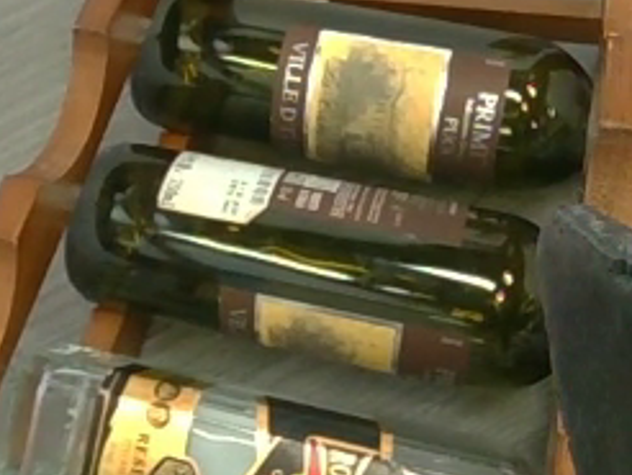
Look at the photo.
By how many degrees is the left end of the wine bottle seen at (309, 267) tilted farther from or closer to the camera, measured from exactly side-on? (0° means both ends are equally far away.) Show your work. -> Ends: left (74, 207); right (556, 328)
Axis, right to left (right, down, forward): [-0.97, -0.23, 0.12]
Result: 7° farther
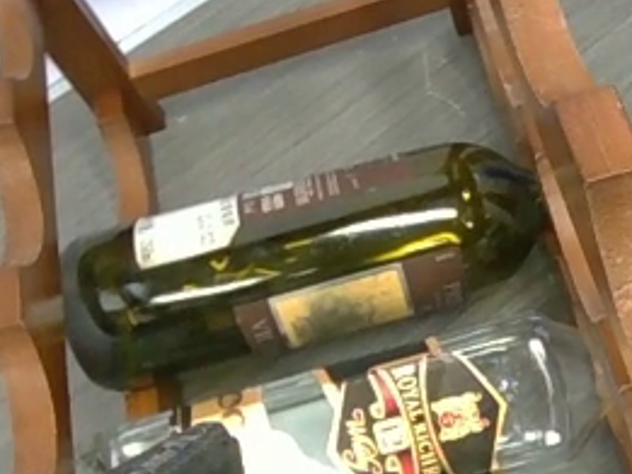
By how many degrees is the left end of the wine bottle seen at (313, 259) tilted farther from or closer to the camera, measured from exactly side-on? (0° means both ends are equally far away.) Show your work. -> Ends: left (63, 330); right (542, 194)
Axis, right to left (right, down, forward): [-0.96, 0.28, 0.04]
Result: 3° farther
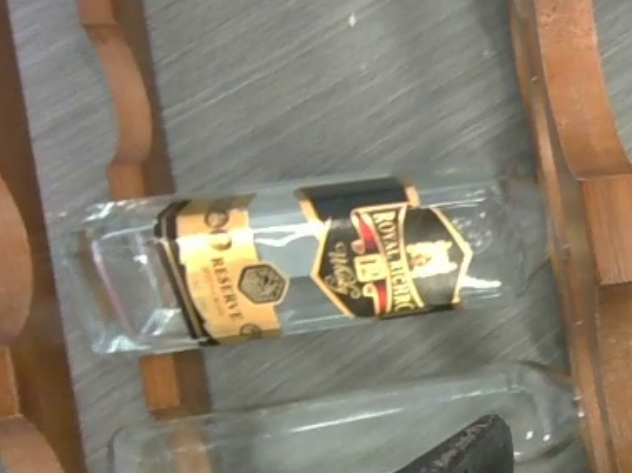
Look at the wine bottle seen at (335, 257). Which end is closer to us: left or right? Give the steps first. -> Ends: right (546, 231); left (70, 291)
Axis, left to right (right, down, forward): [0.97, -0.16, -0.16]
Result: Right
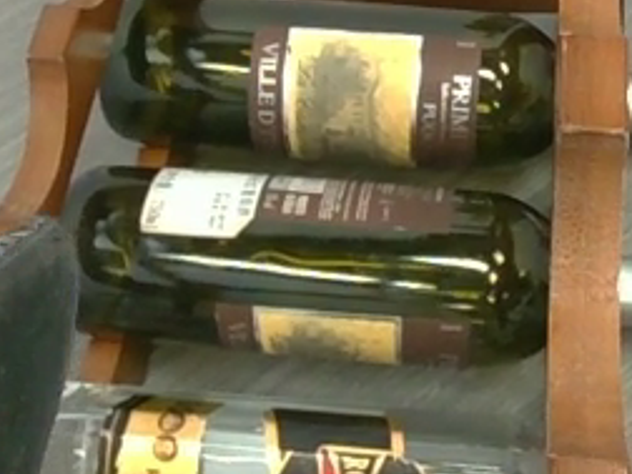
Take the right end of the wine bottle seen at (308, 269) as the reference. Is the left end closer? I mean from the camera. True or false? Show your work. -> Ends: left (60, 246); right (549, 291)
Axis, right to left (right, down, forward): [-0.99, -0.09, 0.13]
Result: False
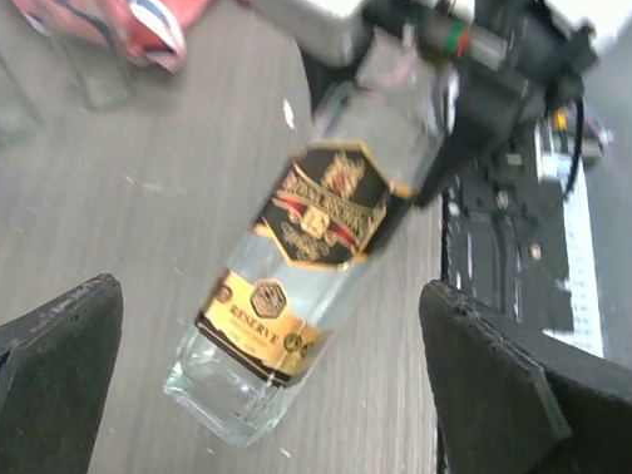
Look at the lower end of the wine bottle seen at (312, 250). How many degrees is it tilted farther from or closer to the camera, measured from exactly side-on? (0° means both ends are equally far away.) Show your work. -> Ends: lower (205, 427); upper (418, 74)
Axis, upper to lower (right, down, forward): [-0.51, 0.86, 0.06]
Result: 6° farther
